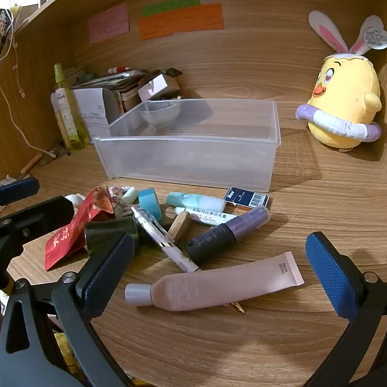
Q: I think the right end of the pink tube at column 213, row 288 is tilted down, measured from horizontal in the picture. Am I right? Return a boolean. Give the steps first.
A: Ends: right column 299, row 266; left column 124, row 297
Result: False
